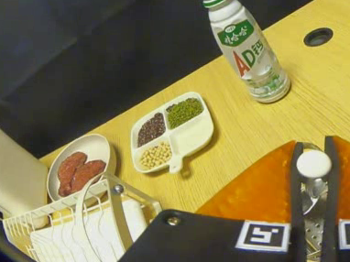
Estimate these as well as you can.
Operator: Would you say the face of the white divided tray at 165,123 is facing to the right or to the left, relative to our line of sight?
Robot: Left
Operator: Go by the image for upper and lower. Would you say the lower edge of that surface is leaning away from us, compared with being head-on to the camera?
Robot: No
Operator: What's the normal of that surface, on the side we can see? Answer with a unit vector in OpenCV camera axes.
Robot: [-0.59, -0.58, -0.57]
